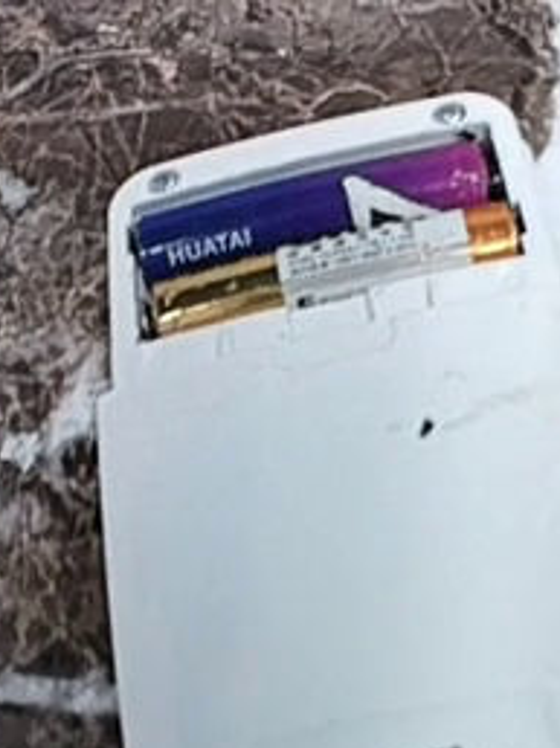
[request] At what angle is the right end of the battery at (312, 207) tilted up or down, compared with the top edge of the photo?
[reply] 13 deg up.
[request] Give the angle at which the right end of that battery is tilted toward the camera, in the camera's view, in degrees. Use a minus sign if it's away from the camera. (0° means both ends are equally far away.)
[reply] 5
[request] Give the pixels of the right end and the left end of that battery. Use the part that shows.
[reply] (491, 171) and (136, 254)
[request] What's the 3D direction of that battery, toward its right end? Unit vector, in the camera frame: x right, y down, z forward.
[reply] [0.96, -0.22, -0.15]
